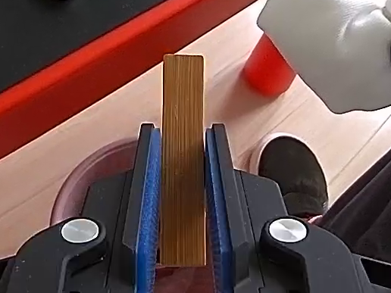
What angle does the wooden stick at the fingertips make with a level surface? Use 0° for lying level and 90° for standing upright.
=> 7°
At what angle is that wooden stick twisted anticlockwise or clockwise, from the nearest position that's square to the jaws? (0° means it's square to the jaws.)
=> anticlockwise by 1°
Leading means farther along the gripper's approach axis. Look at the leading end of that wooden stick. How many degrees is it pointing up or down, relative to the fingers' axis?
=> up by 46°
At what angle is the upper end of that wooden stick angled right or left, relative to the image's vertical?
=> left by 1°
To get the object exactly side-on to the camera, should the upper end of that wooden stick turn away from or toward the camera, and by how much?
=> turn it toward the camera by 12°
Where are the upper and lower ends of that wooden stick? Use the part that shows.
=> (181, 54) and (184, 266)
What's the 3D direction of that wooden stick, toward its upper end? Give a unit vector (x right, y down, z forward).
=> x=-0.02, y=-0.97, z=0.23
